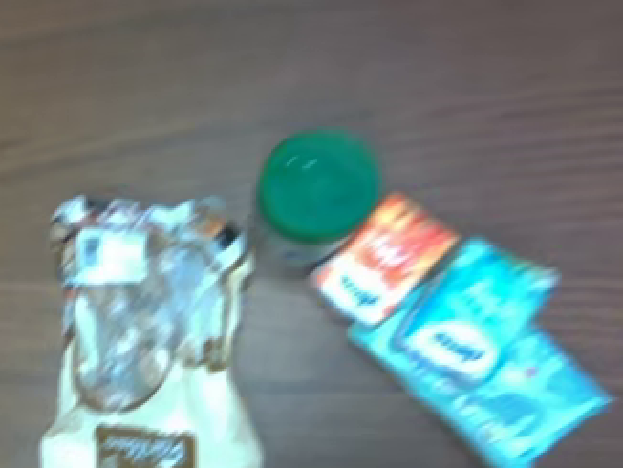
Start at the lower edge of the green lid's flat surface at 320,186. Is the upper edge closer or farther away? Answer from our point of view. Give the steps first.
Normal (right, down, forward): x=0.12, y=-0.25, z=-0.96
Result: farther away

